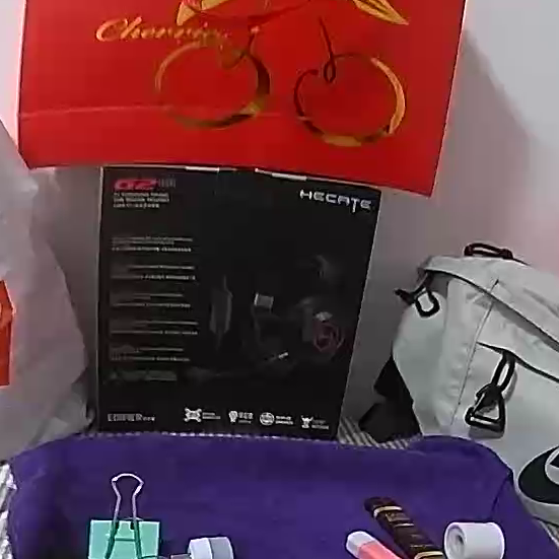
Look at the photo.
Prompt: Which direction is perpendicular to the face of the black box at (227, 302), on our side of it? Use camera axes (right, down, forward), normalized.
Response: (0.15, 0.18, -0.97)

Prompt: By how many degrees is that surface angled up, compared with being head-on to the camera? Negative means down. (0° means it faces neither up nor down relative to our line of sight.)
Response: -12

